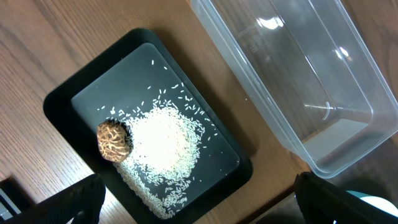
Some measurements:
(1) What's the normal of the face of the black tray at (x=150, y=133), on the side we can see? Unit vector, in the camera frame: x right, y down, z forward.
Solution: (0.06, 0.07, -1.00)
